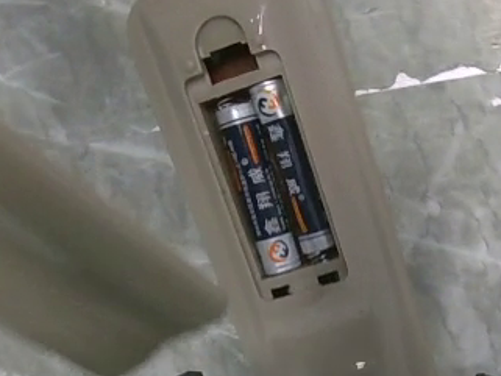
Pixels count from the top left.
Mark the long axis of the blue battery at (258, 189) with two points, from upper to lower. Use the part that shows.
(230, 101) and (285, 272)
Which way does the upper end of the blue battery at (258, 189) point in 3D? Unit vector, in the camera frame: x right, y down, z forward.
(-0.30, -0.95, -0.03)
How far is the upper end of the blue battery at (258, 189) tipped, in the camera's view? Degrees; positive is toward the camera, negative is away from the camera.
2
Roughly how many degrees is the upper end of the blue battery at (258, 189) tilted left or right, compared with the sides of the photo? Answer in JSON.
{"direction": "left", "degrees": 18}
